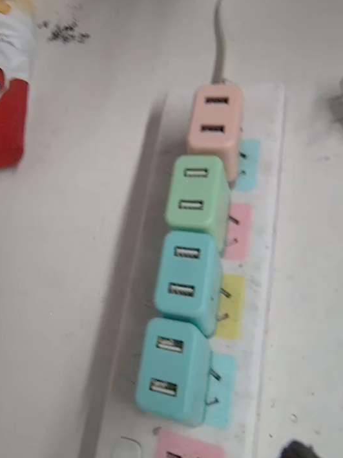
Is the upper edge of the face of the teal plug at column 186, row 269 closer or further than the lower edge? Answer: further
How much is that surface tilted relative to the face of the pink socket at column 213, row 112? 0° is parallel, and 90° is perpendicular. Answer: 2°
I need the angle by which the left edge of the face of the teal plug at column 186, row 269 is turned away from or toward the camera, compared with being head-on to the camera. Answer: away from the camera by 6°
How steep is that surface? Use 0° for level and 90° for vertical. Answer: 5°
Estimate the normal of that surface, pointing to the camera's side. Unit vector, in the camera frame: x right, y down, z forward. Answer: x=-0.13, y=-0.44, z=-0.89
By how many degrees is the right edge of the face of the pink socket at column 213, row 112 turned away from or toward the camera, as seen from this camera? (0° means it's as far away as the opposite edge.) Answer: toward the camera by 6°
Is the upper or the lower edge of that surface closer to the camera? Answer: the lower edge
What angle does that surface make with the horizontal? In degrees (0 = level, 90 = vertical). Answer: 4°
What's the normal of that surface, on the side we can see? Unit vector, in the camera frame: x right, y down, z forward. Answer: x=-0.13, y=-0.41, z=-0.90
